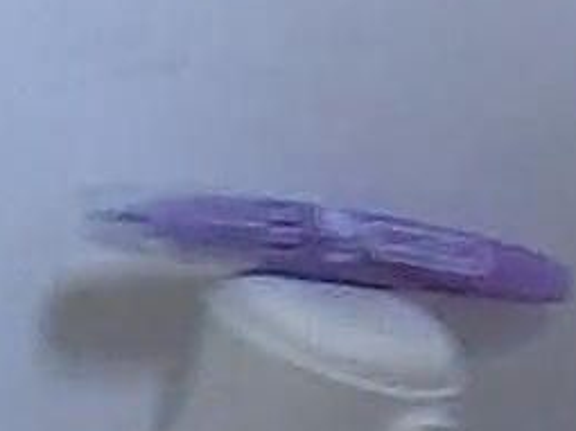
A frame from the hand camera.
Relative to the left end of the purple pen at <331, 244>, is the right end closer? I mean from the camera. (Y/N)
N
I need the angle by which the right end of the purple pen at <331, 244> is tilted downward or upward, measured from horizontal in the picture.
7 degrees down
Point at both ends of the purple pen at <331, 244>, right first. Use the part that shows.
<570, 283> and <89, 220>
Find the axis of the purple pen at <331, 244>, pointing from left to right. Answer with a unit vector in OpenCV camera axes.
[0.84, 0.06, 0.53]
